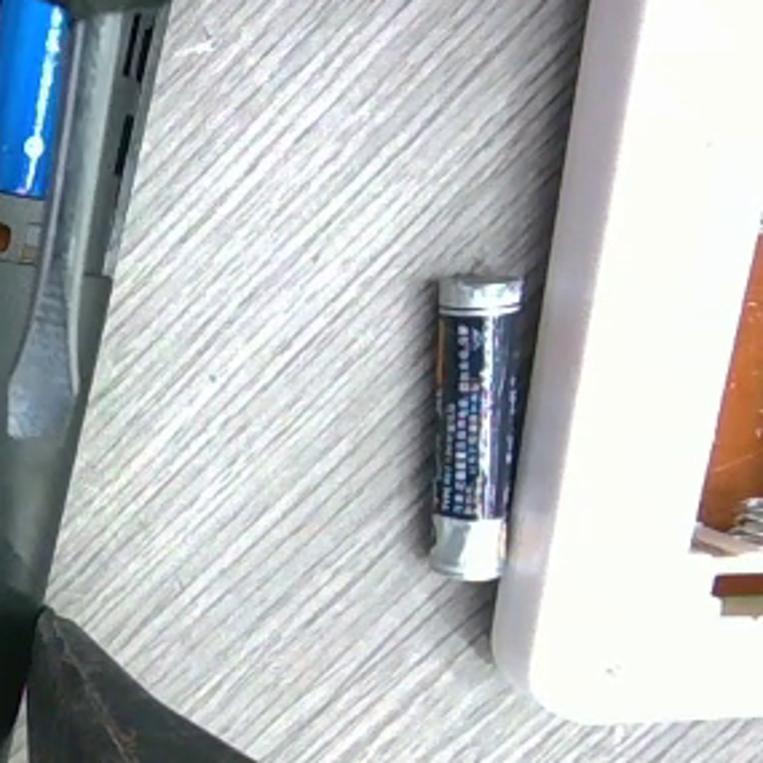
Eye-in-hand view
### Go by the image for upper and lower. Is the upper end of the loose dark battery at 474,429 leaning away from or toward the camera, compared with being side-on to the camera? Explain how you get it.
Ends: upper 483,272; lower 465,582
Axis, lower to upper (right, down, forward): (0.01, -0.98, -0.22)
Result: toward

